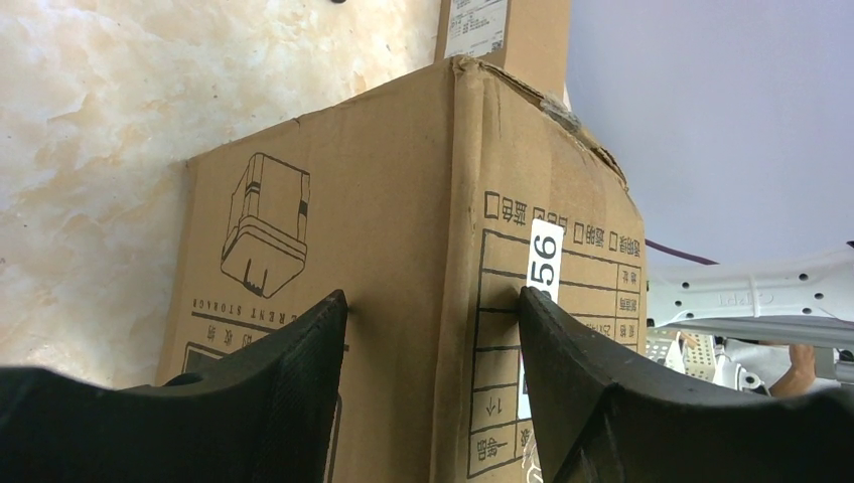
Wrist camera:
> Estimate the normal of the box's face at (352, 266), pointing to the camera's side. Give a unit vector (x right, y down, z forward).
[-0.64, -0.12, -0.76]
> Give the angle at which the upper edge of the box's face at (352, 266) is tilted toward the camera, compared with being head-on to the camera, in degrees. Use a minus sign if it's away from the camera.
-7
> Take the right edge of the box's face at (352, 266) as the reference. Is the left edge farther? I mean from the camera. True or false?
true
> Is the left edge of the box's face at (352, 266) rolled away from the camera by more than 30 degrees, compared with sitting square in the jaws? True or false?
true
